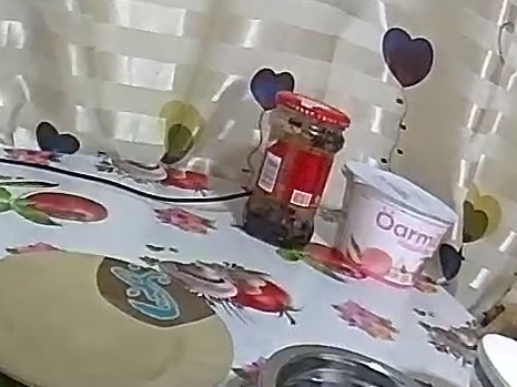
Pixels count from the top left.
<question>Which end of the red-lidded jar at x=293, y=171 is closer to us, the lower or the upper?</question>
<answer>the upper end</answer>
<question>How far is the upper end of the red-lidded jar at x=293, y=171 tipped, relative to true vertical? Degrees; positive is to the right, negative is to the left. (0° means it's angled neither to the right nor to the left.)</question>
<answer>0</answer>
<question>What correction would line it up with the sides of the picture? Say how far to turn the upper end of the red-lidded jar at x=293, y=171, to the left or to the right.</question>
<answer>turn it to the left by 17°</answer>
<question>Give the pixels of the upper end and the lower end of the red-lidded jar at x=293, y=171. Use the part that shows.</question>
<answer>x=314, y=99 and x=271, y=242</answer>
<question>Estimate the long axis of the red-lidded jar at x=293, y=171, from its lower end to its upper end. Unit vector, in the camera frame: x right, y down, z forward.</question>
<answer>[0.30, -0.92, -0.26]</answer>
